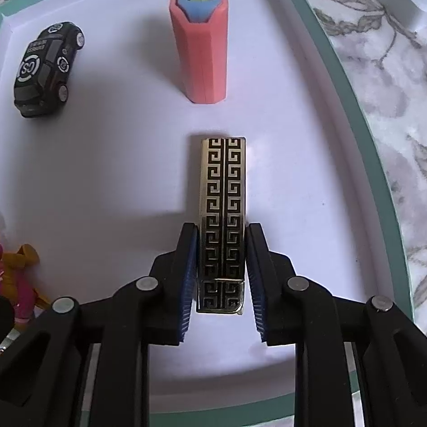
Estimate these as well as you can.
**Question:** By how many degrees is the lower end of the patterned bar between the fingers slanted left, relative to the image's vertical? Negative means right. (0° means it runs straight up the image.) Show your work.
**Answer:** Ends: lower (x=220, y=314); upper (x=224, y=137)
Result: 1

